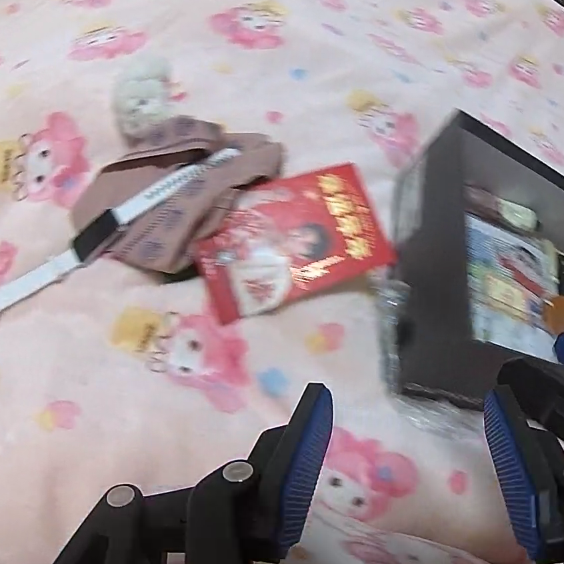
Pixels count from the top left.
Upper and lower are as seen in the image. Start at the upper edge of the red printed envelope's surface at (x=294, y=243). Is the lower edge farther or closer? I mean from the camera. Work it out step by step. Normal (right, down, forward): [0.06, -0.22, -0.97]
Result: closer
